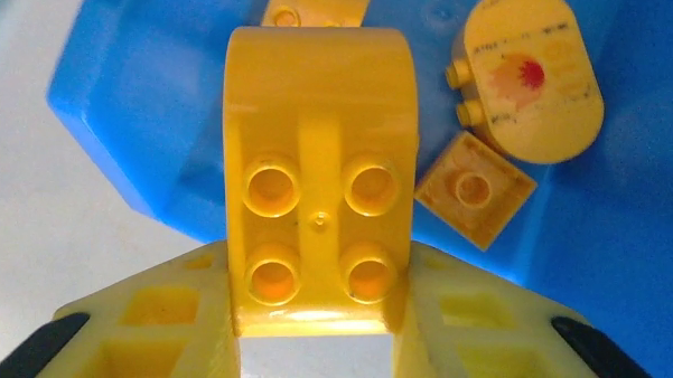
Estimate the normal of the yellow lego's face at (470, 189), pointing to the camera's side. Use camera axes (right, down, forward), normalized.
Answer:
x=-0.06, y=0.08, z=-0.99
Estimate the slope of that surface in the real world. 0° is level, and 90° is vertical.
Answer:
5 deg
